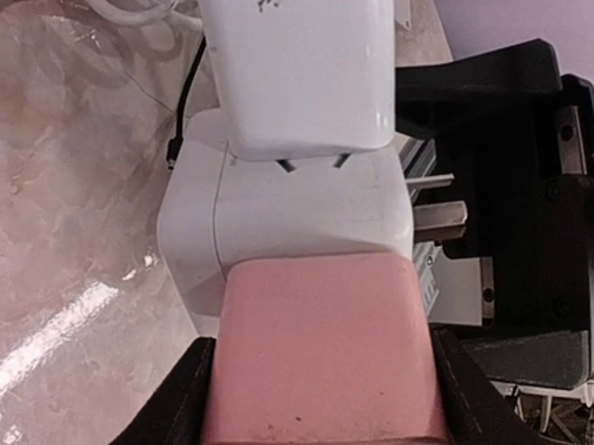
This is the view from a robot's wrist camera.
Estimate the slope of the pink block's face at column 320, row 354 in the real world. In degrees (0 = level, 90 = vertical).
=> 70°
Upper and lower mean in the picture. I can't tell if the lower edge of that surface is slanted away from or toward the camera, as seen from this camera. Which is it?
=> Toward the camera
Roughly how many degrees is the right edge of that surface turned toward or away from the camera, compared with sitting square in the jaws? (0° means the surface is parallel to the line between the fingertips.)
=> Toward the camera by 4°
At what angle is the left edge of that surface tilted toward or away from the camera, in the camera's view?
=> Away from the camera by 6°
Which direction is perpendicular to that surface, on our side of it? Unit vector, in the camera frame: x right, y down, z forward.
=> x=-0.11, y=-0.75, z=-0.65
